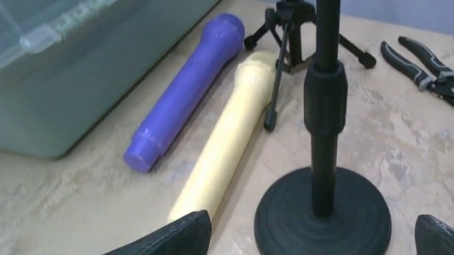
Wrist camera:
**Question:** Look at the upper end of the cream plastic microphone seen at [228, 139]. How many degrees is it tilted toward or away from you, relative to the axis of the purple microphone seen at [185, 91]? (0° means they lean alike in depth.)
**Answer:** toward me by 1°

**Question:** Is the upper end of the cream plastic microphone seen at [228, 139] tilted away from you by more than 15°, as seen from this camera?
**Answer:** yes

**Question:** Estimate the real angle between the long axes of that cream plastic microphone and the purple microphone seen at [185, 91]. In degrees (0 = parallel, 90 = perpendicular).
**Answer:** 2°

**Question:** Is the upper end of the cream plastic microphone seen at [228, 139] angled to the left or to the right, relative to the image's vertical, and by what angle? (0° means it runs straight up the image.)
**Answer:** to the right by 25°

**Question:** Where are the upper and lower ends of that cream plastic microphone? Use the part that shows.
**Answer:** [269, 52] and [186, 228]

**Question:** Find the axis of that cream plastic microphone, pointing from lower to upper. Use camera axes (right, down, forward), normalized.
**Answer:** x=0.35, y=-0.72, z=0.60

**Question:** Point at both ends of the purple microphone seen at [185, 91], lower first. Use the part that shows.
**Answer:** [132, 168] and [237, 17]

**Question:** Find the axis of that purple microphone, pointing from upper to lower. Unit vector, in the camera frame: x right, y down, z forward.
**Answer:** x=-0.37, y=0.70, z=-0.61

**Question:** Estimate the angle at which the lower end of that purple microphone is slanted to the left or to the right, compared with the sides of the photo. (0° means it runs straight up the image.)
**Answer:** to the left by 35°

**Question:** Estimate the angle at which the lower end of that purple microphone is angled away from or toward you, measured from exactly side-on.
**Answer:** toward me by 42°

